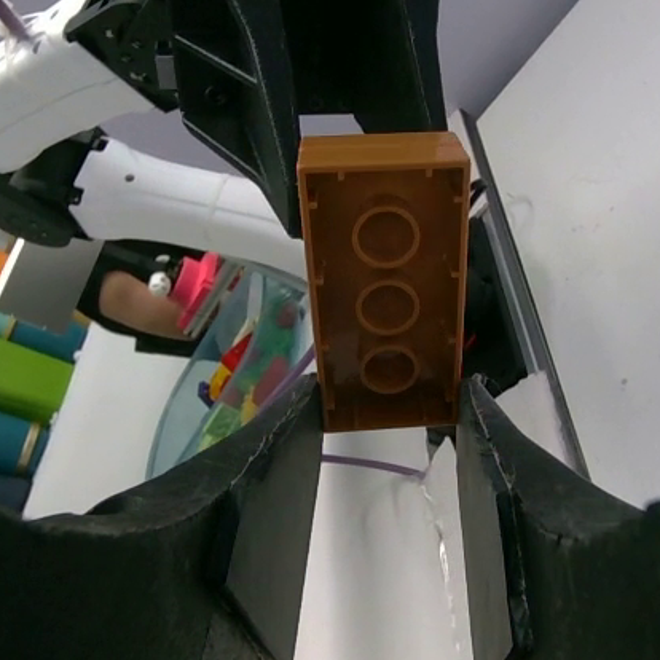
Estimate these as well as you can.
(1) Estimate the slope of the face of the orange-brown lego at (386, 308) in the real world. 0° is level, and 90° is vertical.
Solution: 79 deg
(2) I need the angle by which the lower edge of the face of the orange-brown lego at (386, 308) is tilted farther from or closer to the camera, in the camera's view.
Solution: 29 deg farther
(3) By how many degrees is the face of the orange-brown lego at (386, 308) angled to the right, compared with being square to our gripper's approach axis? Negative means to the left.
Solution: 3
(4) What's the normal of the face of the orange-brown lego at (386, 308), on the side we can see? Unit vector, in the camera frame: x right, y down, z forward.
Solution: [-0.07, 0.51, -0.86]
